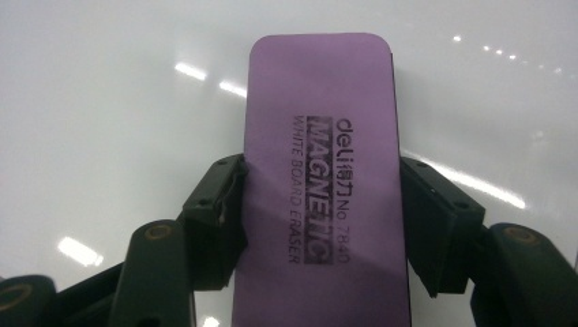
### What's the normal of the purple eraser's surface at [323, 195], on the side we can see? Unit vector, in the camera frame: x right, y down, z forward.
[-0.08, -0.21, -0.97]

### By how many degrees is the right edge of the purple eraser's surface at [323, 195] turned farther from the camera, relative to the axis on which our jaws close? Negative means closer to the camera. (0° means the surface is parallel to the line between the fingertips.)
-5

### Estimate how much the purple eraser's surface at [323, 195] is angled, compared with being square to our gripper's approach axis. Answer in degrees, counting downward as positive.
-30

